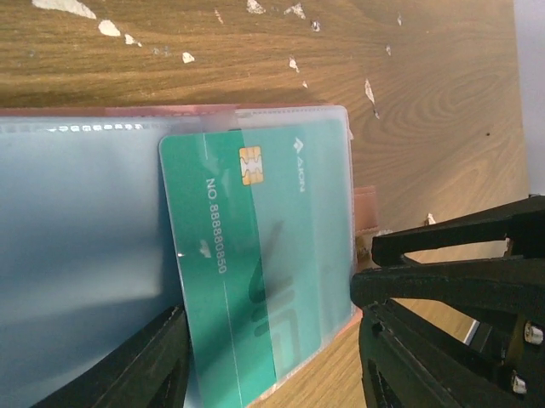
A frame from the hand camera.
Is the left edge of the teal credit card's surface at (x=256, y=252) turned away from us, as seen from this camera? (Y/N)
N

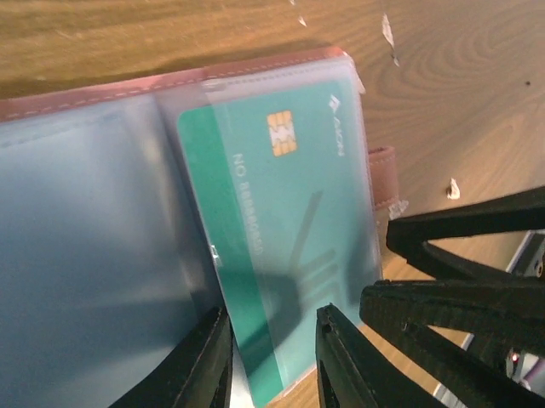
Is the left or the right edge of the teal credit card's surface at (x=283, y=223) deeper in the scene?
right

